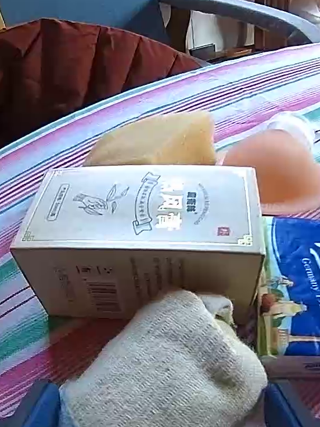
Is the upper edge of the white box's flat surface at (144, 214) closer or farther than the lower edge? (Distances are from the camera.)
farther
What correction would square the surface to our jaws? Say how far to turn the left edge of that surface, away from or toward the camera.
turn it toward the camera by 5°
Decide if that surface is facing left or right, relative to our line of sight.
left
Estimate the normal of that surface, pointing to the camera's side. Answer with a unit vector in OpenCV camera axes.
[-0.08, -0.71, -0.70]
